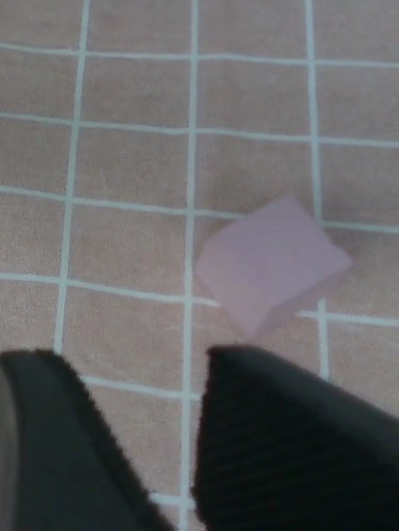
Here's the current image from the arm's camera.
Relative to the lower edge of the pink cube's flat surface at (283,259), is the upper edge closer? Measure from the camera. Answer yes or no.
No.

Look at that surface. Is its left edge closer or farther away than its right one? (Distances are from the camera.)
Closer.

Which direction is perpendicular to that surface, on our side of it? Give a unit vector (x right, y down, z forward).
(0.16, -0.40, -0.90)

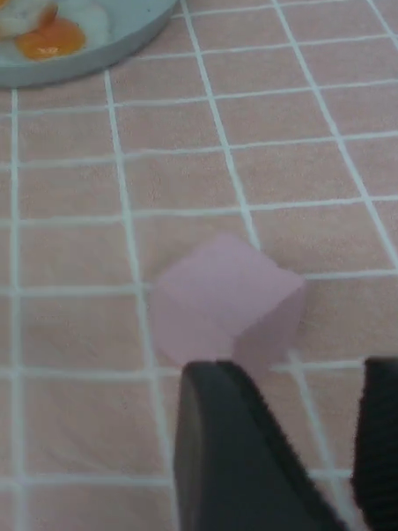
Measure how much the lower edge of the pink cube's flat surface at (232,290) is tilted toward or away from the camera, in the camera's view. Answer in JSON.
{"direction": "toward", "degrees": 41}

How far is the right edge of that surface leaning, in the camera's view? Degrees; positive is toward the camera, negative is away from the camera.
-6

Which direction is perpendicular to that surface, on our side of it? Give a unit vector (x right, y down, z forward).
(0.04, -0.68, -0.73)

